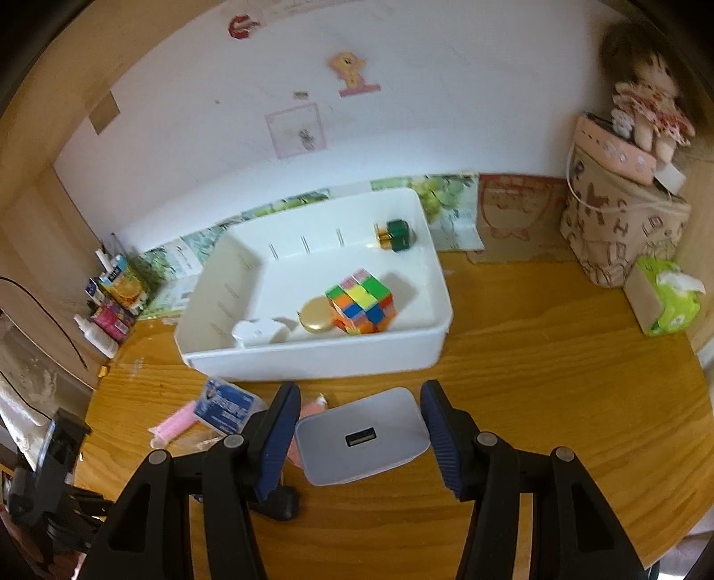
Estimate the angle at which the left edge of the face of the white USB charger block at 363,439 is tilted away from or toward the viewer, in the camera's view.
Away by 5°
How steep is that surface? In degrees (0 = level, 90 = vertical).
9°
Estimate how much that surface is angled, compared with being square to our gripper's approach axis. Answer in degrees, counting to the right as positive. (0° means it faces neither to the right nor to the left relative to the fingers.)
-8
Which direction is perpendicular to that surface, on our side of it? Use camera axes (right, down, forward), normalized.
x=-0.11, y=-0.57, z=-0.81
